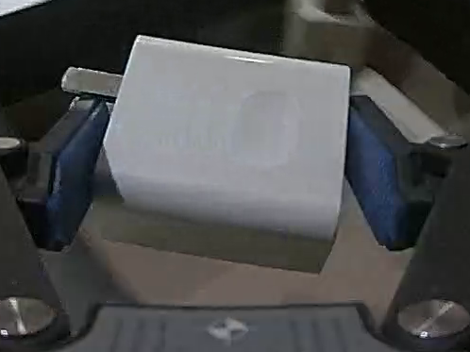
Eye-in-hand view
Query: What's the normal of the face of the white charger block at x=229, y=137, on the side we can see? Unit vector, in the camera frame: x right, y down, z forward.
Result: (-0.01, -0.49, -0.87)
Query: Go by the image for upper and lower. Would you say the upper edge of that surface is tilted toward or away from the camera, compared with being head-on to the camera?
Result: Away
